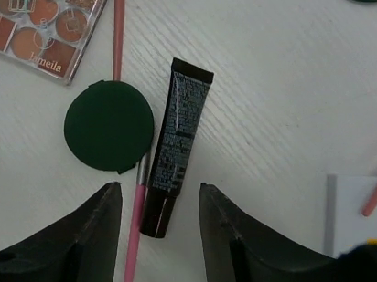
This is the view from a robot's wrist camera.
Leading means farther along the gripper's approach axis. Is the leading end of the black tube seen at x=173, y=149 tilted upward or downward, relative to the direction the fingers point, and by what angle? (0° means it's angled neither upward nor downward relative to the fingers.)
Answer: Upward by 42°
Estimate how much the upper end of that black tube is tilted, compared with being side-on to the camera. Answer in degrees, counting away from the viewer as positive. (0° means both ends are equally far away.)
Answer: -2
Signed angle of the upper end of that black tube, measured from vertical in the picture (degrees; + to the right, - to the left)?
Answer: 15
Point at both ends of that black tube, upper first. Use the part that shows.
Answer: x=196, y=63 and x=150, y=236
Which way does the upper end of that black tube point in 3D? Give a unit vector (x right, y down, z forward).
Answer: [0.25, -0.97, 0.01]
